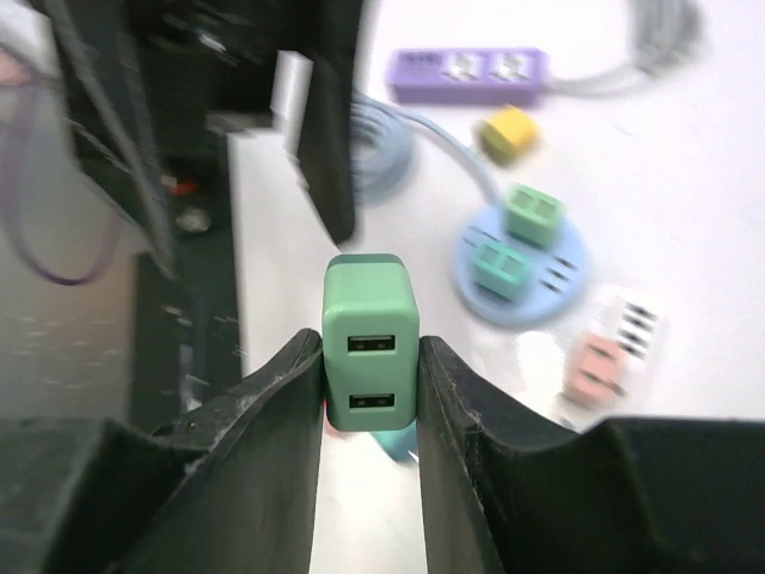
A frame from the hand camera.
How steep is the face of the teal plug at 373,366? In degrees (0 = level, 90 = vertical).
45°
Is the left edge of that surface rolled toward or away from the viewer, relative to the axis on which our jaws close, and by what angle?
toward the viewer by 5°
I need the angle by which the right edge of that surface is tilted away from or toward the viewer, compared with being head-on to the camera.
away from the viewer by 5°
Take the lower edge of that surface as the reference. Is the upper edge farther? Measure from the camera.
no
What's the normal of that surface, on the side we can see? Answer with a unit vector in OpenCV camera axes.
x=0.10, y=0.34, z=-0.94
